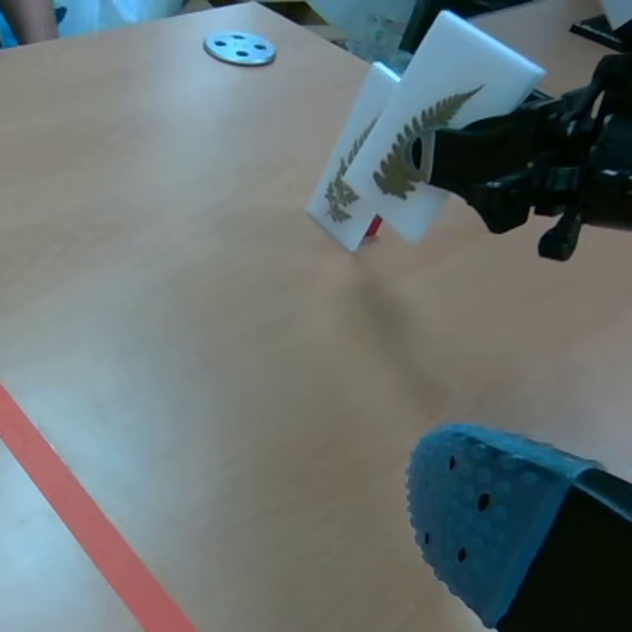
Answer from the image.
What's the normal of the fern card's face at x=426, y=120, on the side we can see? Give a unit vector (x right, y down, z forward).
[-0.71, 0.22, -0.67]
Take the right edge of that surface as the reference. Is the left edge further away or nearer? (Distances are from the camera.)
Further away
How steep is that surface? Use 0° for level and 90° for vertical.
87°
